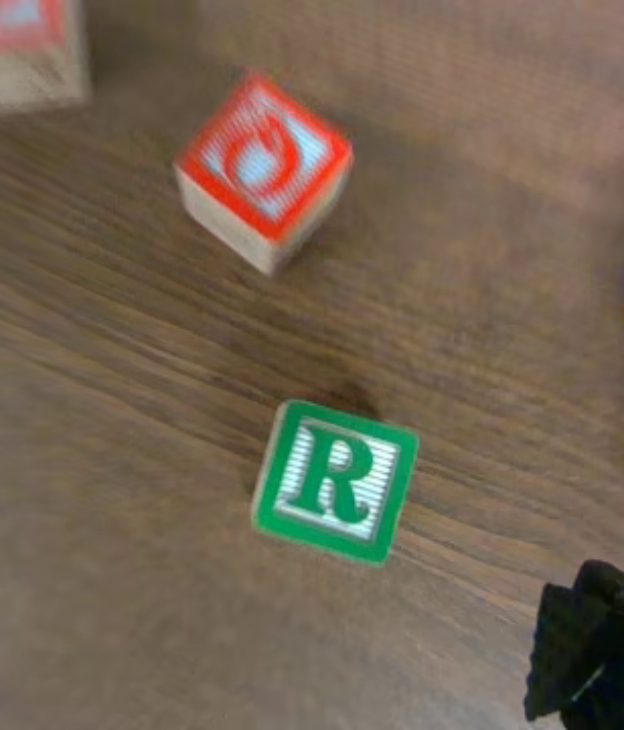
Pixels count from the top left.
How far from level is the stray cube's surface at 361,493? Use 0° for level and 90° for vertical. 1°
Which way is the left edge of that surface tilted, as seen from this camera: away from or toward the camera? toward the camera
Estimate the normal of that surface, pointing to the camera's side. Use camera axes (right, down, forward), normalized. x=0.10, y=-0.10, z=-0.99
